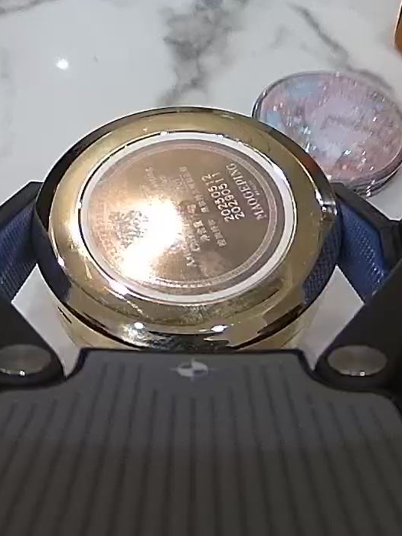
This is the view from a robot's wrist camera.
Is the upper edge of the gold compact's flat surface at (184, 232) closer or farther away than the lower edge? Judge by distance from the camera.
Farther away.
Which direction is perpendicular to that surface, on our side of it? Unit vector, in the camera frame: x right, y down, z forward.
[0.02, -0.45, -0.89]
